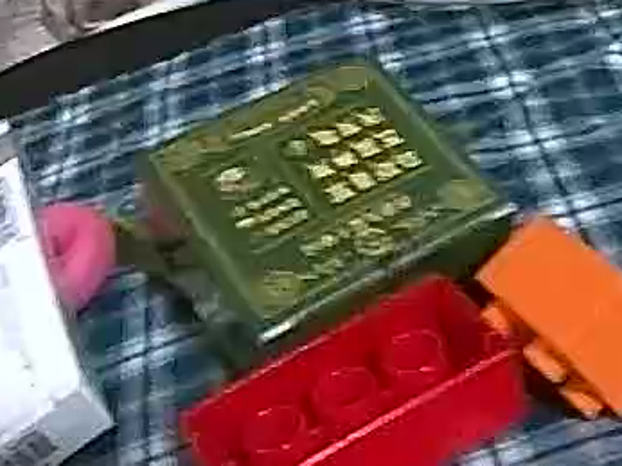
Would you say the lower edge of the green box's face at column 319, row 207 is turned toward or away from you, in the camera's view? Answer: toward
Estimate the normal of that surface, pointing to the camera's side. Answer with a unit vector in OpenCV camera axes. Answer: (-0.06, -0.67, -0.74)
